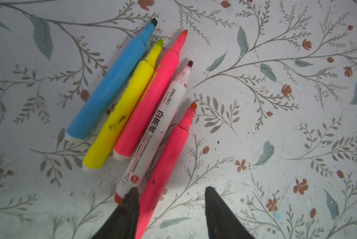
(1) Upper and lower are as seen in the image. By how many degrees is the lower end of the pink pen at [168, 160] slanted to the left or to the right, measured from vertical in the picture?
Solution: 25° to the left
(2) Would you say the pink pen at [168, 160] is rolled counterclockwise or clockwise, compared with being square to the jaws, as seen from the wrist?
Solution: clockwise
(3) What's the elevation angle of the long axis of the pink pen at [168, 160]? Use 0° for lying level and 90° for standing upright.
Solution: 2°
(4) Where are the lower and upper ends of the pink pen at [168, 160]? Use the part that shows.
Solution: [132, 236] and [195, 103]
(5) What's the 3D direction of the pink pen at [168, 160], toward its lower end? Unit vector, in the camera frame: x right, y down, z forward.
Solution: x=-0.45, y=0.89, z=-0.12
